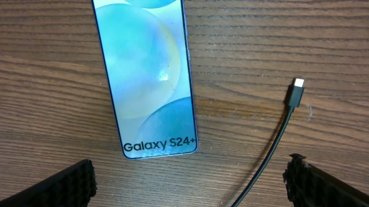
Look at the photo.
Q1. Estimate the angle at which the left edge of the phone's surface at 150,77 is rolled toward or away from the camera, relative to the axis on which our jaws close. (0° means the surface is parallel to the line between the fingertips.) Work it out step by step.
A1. Normal (right, down, forward): x=0.02, y=0.23, z=-0.97
Line between the fingertips: x=1.00, y=0.01, z=0.00
Result: toward the camera by 1°

